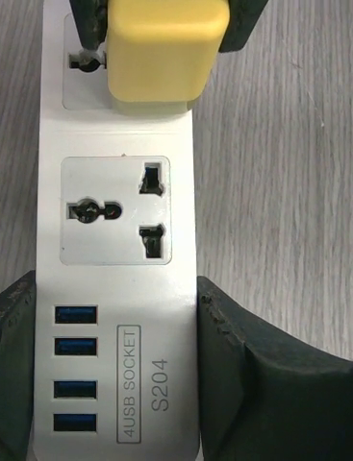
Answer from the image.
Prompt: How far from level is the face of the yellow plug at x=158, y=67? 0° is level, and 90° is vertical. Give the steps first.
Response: Normal (right, down, forward): (-0.01, 0.99, -0.16)
Up: (0.15, -0.26, -0.95)
Result: 84 degrees

